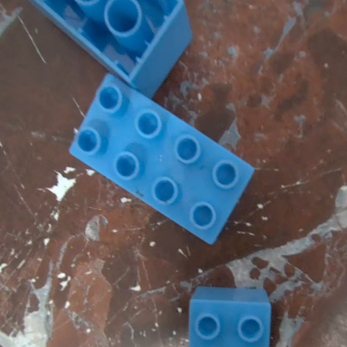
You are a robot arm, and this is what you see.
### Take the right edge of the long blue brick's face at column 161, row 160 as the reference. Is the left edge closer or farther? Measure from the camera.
farther

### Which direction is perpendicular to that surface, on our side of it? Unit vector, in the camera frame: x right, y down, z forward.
[-0.25, -0.11, -0.96]

